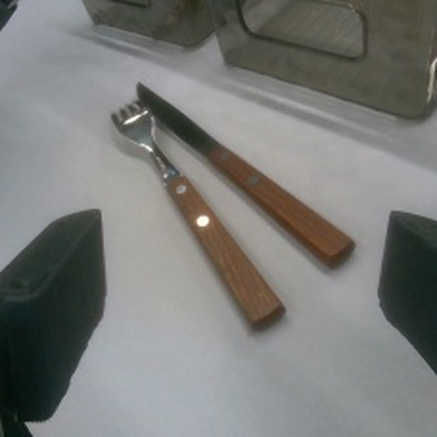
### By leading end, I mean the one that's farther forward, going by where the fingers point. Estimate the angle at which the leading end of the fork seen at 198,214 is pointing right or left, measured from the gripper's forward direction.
Left by 30°

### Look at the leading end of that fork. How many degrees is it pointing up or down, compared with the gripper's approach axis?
Up by 26°

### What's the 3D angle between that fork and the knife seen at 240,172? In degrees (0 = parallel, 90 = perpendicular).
7°

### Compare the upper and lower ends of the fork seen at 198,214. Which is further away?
Upper

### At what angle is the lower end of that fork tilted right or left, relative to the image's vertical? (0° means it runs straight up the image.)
Right by 35°

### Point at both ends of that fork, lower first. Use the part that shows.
274,321 and 121,107

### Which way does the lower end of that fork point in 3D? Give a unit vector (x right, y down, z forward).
[0.48, 0.64, -0.60]

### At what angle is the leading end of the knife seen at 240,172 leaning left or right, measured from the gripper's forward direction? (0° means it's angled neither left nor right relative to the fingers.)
Left by 35°

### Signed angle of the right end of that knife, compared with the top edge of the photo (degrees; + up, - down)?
-39

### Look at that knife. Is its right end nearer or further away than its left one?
Nearer

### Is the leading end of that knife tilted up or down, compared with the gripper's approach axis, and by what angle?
Up by 22°

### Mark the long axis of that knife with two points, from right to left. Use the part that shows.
346,257 and 135,88

